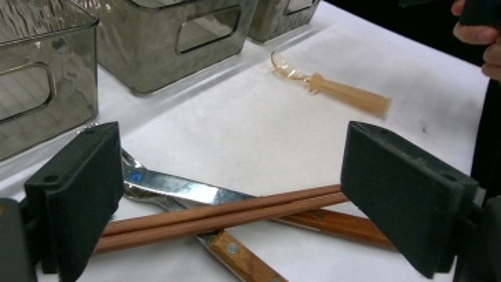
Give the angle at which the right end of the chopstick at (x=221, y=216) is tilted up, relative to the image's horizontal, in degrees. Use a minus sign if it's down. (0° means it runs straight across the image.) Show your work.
Ends: right (x=345, y=192); left (x=94, y=240)
Result: 11
